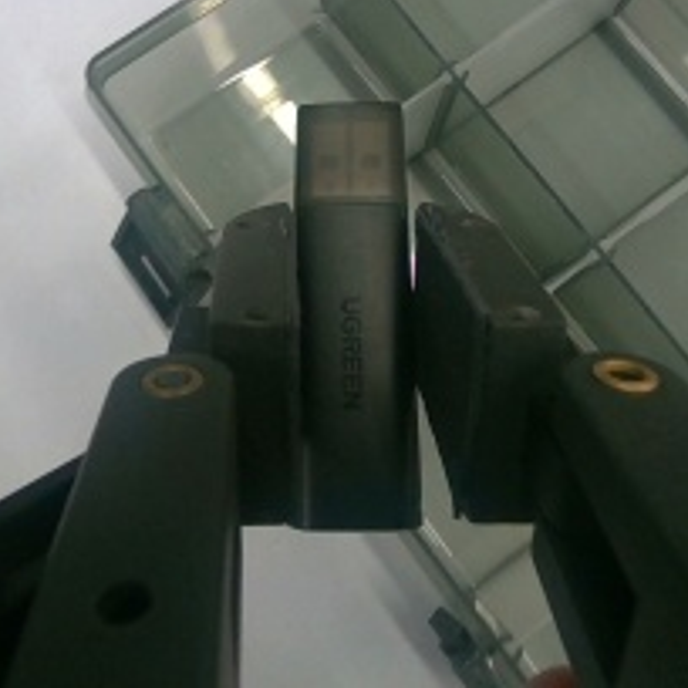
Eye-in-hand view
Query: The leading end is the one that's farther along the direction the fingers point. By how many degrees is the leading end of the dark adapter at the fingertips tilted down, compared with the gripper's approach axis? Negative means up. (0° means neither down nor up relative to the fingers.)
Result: -61
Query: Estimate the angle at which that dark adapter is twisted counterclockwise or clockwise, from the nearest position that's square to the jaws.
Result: 1° counterclockwise
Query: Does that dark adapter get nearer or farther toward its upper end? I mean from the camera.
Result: farther
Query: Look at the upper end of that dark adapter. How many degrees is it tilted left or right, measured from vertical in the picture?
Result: 2° left
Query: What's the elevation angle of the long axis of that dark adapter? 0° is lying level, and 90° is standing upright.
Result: 1°
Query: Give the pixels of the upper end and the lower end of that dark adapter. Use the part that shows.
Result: <349, 103> and <363, 528>
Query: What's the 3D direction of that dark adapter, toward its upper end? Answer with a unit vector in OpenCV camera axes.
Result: (-0.03, -0.99, 0.11)
